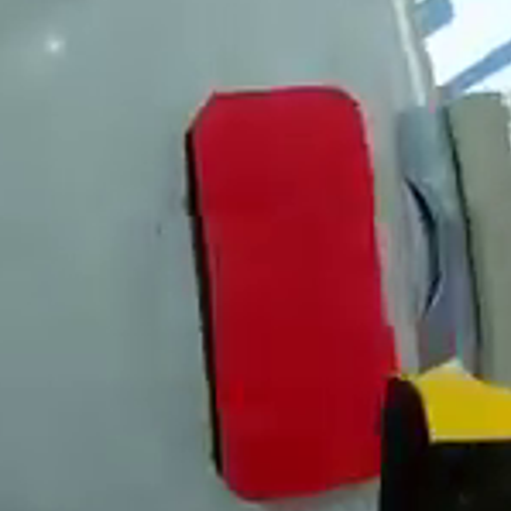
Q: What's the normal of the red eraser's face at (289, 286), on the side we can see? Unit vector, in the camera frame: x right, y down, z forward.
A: (0.25, -0.08, -0.96)
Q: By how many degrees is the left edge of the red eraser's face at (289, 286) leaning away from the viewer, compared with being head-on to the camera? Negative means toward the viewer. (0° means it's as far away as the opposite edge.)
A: -17
